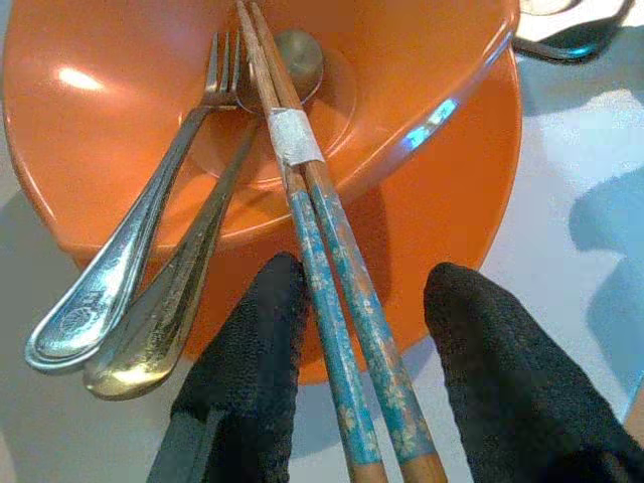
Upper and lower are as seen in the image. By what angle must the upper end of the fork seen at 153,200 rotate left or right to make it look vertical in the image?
Turn it left by 30 deg.
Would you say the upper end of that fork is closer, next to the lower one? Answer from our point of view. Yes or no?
No.
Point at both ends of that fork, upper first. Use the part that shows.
245,41 and 53,375
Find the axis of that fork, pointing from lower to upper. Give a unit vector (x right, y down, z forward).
[0.08, -0.72, 0.69]
